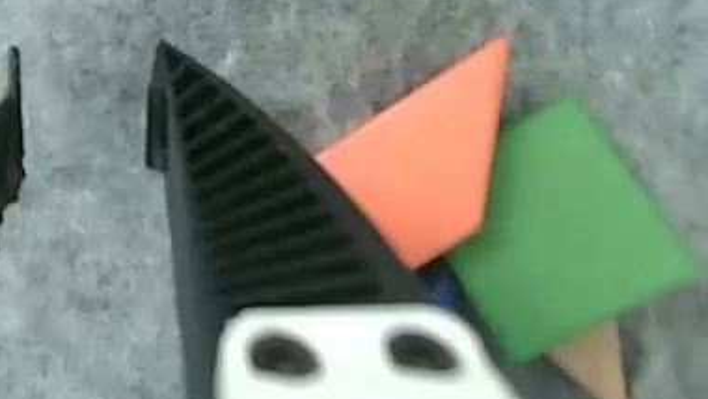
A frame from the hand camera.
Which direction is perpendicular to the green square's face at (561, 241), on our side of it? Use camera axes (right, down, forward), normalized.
x=-0.05, y=-0.07, z=-1.00

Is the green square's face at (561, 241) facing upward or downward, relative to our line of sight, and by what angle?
up by 2°

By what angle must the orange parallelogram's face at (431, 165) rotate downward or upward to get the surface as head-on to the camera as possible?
turn it down by 7°

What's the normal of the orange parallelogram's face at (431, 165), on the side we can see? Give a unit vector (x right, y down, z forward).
x=-0.16, y=-0.08, z=-0.98

